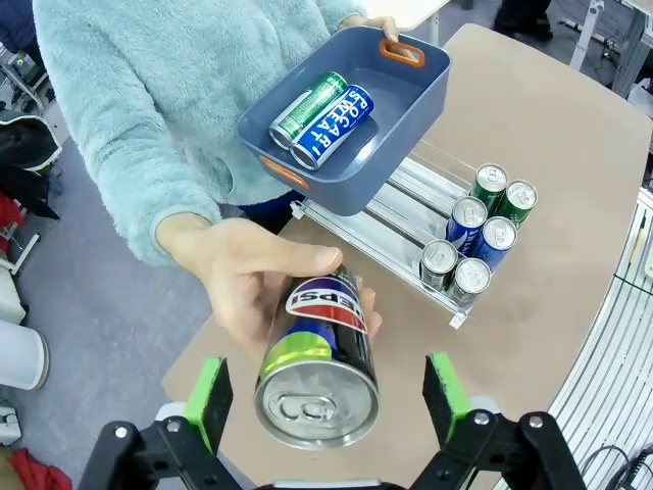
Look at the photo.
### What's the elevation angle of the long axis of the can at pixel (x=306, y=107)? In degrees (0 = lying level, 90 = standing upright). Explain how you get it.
Ends: left (x=273, y=140); right (x=341, y=76)
Axis, right to left (right, down, forward): x=-0.65, y=0.74, z=-0.16
Up: x=-0.18, y=-0.35, z=-0.92
Result: 0 degrees

